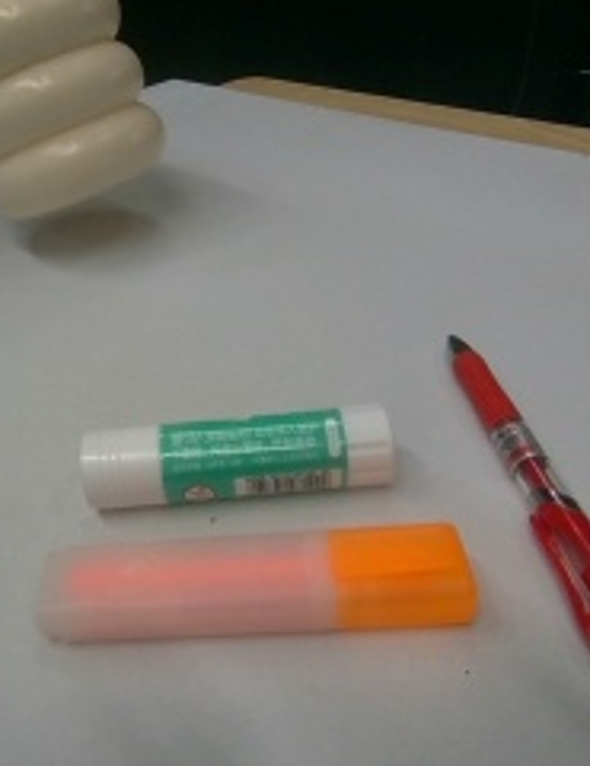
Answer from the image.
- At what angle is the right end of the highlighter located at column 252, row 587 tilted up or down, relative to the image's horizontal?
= Up by 3°.
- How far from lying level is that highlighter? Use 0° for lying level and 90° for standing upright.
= 0°.
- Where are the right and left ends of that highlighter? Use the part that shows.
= column 474, row 574 and column 39, row 599
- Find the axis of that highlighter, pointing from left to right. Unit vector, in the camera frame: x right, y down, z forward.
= x=1.00, y=-0.09, z=0.04
